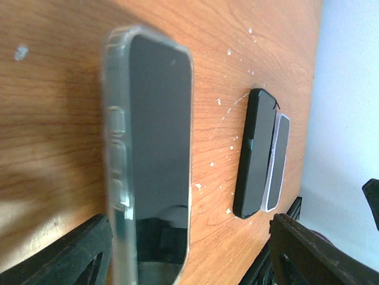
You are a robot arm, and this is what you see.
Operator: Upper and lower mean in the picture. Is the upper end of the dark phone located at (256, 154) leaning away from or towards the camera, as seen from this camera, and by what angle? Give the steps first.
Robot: Ends: upper (264, 89); lower (247, 219)
Axis, lower to upper (right, down, forward): [0.12, -0.99, -0.04]
Result: 3° towards.
